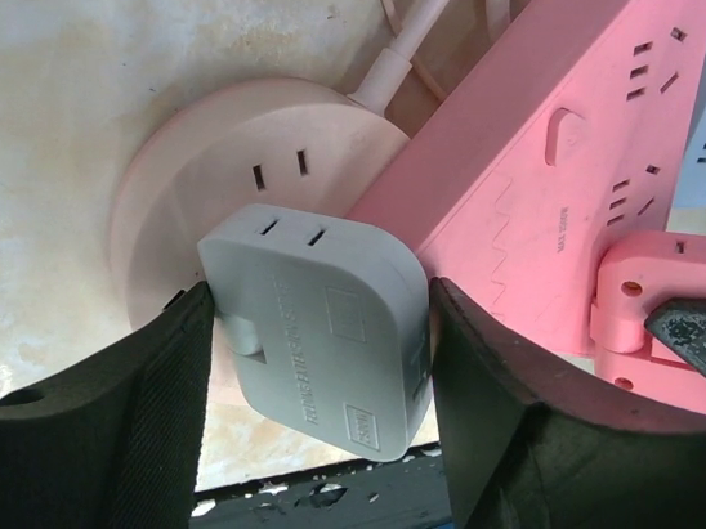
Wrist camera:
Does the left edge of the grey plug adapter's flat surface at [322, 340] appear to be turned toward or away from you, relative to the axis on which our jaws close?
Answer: away
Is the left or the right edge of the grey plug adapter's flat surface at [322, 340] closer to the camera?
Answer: right
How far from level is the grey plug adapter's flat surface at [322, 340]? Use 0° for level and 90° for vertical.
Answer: 53 degrees
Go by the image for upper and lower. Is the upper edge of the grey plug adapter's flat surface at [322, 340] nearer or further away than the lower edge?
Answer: nearer
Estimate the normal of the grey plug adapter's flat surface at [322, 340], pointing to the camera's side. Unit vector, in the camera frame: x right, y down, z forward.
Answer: [-0.41, 0.55, -0.73]
